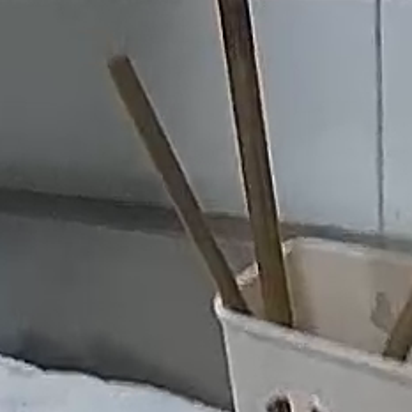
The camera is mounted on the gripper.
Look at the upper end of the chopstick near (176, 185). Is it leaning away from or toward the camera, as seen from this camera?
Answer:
toward
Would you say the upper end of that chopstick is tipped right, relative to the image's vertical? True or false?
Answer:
false
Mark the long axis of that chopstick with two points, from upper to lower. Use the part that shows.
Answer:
(113, 55) and (241, 314)
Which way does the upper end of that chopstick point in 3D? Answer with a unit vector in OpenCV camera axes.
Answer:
(-0.36, -0.74, -0.57)
